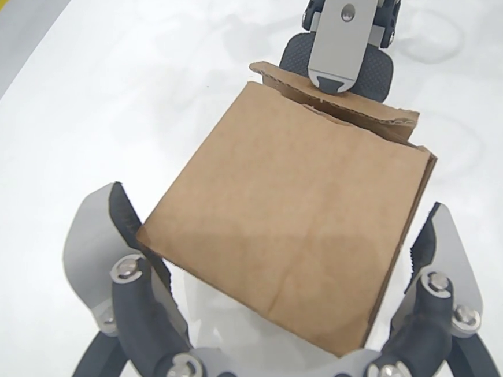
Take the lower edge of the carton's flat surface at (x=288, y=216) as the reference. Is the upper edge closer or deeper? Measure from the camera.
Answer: deeper
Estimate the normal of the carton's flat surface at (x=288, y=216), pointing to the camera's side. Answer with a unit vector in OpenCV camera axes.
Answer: x=-0.11, y=-0.41, z=-0.90
